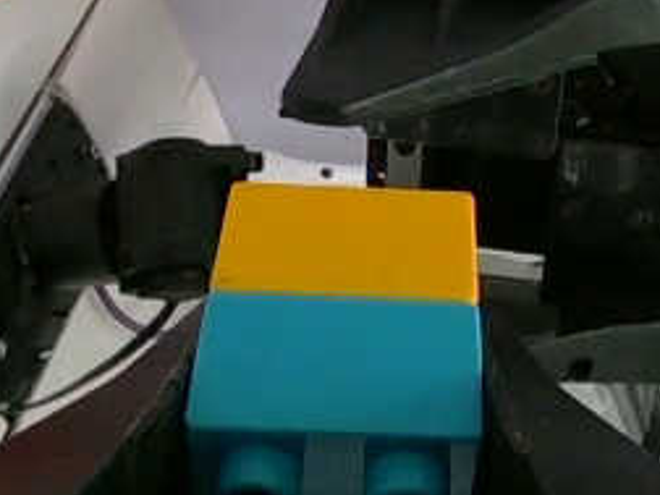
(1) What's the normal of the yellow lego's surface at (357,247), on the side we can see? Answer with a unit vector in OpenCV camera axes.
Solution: x=-0.01, y=-0.67, z=-0.74
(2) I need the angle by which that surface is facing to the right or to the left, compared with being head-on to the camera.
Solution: to the right by 1°
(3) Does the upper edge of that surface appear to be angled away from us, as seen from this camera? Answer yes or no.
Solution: yes
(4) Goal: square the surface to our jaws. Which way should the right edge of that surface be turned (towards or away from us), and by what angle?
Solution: turn it towards us by 2°
